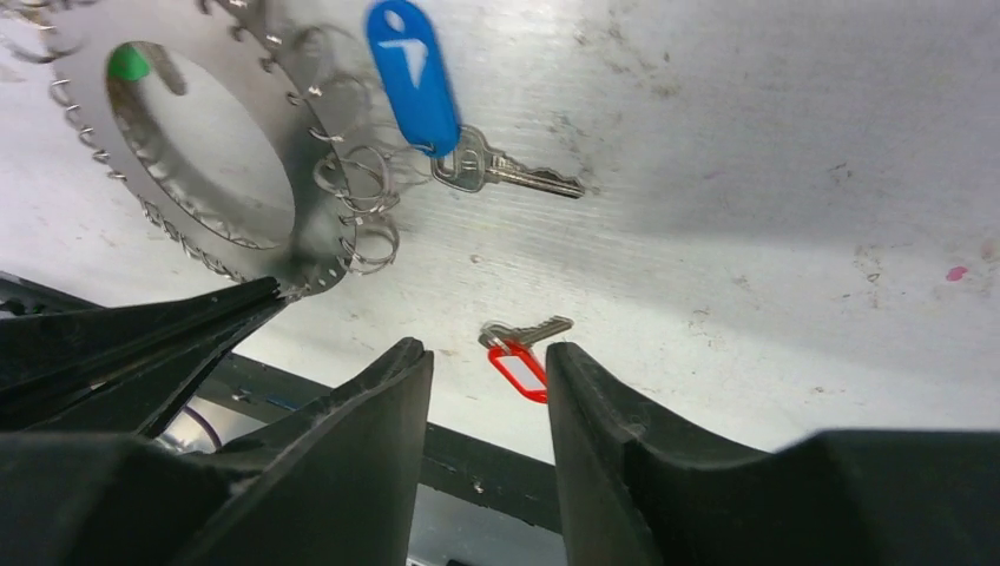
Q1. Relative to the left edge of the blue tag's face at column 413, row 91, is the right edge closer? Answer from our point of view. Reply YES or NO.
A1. YES

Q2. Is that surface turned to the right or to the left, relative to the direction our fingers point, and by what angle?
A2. 21 degrees to the left

